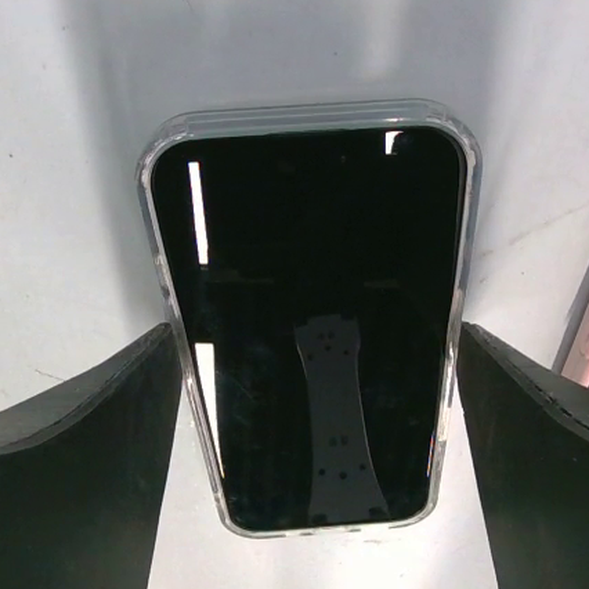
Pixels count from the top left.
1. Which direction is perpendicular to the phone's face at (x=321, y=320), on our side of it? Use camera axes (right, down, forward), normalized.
(0.00, 0.53, -0.85)
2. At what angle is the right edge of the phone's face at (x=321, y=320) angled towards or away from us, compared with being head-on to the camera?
3° away from us
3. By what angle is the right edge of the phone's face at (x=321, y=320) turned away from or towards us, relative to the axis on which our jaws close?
3° away from us
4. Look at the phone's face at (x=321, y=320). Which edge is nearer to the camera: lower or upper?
the upper edge
